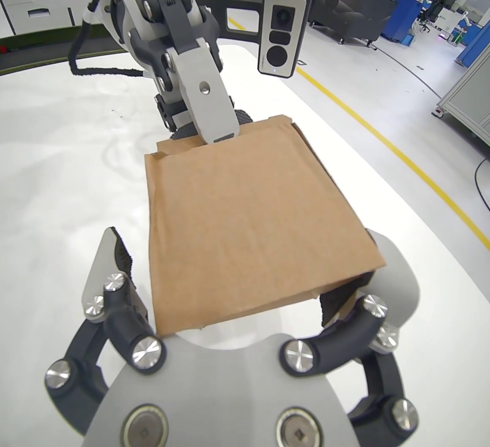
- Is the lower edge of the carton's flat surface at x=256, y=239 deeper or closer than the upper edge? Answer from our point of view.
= Closer
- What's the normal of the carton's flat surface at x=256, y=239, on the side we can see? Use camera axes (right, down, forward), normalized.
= [-0.02, -0.49, -0.87]
